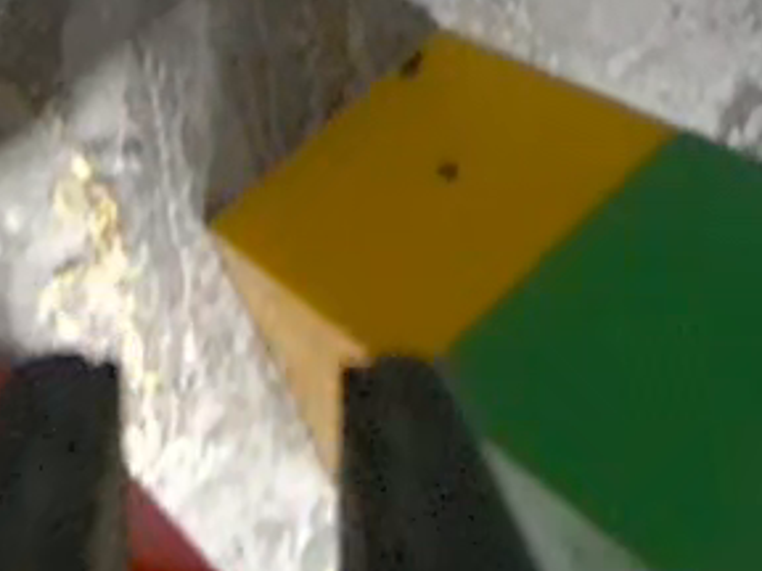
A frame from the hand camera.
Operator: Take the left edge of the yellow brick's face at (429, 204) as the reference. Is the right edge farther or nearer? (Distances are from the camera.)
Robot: Nearer
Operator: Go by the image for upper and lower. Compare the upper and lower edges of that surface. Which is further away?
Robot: The upper edge
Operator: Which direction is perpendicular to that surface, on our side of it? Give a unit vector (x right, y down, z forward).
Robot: [-0.39, -0.66, -0.64]
